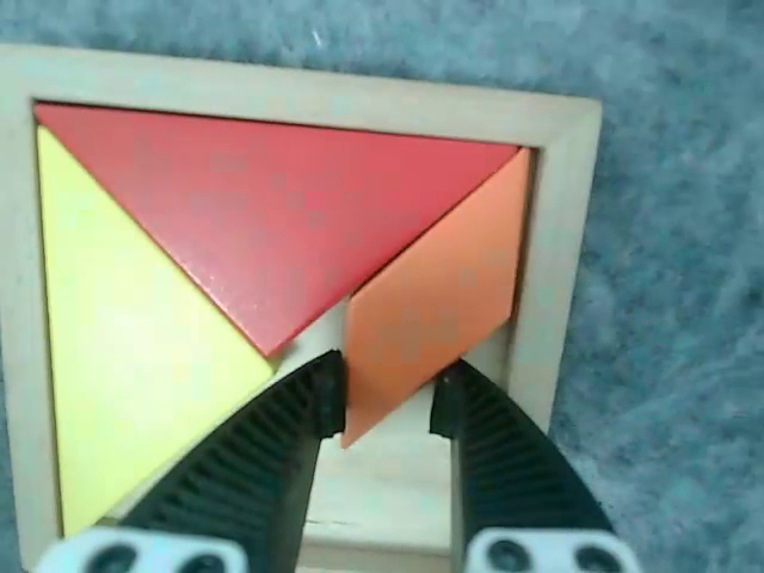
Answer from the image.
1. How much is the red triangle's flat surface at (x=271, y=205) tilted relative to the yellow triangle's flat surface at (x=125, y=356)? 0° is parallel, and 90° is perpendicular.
2 degrees
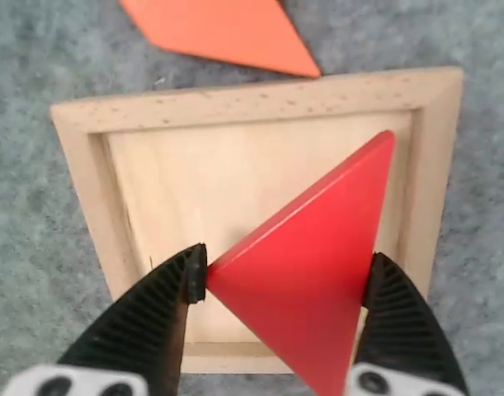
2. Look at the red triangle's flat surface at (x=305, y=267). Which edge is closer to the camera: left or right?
left
